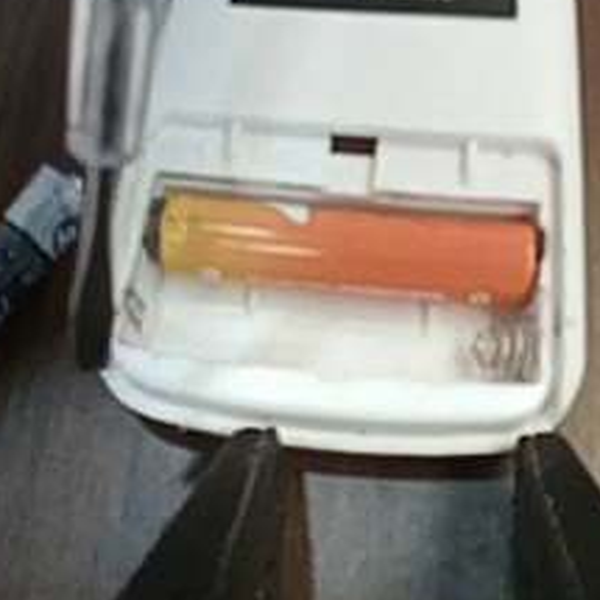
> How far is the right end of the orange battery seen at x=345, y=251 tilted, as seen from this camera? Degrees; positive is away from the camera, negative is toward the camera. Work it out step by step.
Ends: right x=539, y=267; left x=153, y=227
Axis, left to right (right, down, forward): x=0.99, y=0.11, z=-0.12
Result: -4
